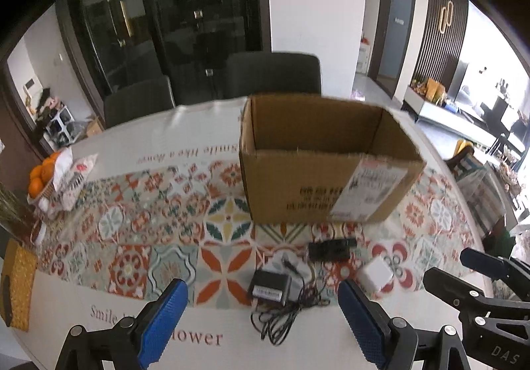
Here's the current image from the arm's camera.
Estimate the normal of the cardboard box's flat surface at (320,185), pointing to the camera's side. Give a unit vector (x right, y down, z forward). x=-0.02, y=0.77, z=-0.64
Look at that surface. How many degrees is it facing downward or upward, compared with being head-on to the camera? down by 51°
